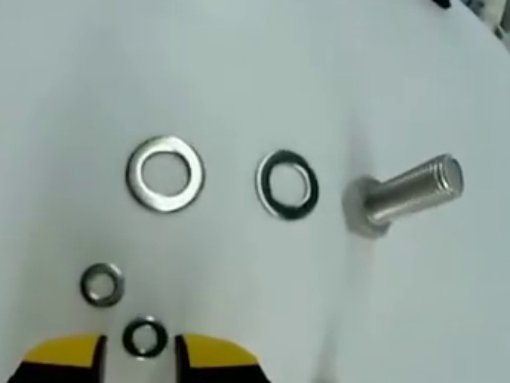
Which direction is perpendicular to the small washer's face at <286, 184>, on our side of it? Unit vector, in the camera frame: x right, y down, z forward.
[0.36, -0.26, -0.89]

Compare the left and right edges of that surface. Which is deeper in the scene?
Right.

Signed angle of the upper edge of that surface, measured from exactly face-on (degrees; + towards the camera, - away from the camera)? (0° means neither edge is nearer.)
-18

